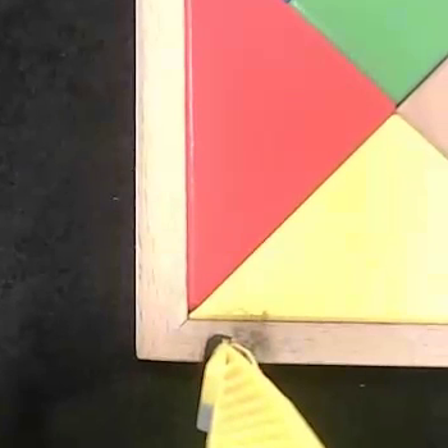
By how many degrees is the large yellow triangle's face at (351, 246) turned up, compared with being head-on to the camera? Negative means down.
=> 10
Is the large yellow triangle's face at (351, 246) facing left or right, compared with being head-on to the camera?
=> Right
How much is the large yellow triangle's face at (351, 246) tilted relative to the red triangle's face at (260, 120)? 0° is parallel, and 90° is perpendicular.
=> 1°
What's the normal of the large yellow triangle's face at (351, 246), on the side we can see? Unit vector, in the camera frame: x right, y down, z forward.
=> [0.31, -0.19, -0.93]
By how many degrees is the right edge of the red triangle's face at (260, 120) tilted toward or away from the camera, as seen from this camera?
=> Away from the camera by 23°
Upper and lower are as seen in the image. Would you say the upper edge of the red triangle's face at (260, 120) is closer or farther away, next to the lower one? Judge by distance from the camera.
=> Farther away
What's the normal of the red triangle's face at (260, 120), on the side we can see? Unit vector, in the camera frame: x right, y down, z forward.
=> [0.32, -0.18, -0.93]
